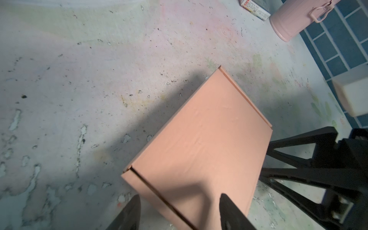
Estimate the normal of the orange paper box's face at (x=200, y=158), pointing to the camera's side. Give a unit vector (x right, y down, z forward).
(0.47, -0.36, -0.81)
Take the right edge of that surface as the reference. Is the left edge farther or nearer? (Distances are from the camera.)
nearer
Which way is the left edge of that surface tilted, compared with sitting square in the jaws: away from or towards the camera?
towards the camera
